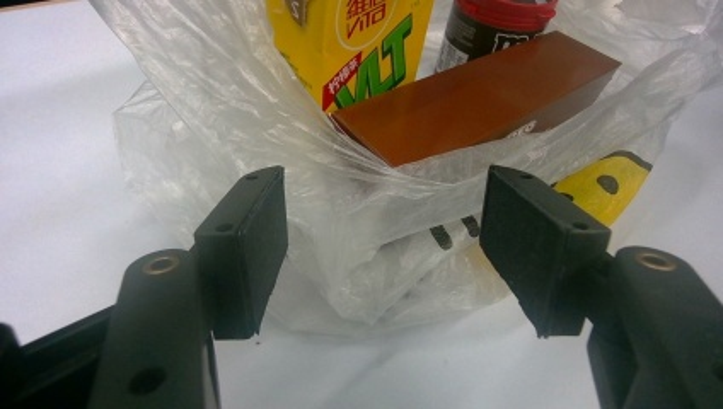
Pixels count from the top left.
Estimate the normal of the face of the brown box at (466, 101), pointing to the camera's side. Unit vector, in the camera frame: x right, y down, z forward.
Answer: (0.09, -0.64, -0.76)
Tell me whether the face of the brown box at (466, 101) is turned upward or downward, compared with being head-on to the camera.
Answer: Up.
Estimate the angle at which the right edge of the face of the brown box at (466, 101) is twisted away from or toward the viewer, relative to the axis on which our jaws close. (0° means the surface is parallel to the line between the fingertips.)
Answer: Away by 5 degrees.
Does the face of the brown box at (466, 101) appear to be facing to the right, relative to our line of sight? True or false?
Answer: True.
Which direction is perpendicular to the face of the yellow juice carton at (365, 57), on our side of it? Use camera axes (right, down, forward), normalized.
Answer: (0.63, 0.58, -0.51)
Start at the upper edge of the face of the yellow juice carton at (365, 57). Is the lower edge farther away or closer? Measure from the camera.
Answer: Farther away.
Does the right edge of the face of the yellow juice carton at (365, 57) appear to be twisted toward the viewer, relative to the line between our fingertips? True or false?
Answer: False.
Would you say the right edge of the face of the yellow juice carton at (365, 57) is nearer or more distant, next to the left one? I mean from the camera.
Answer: More distant.
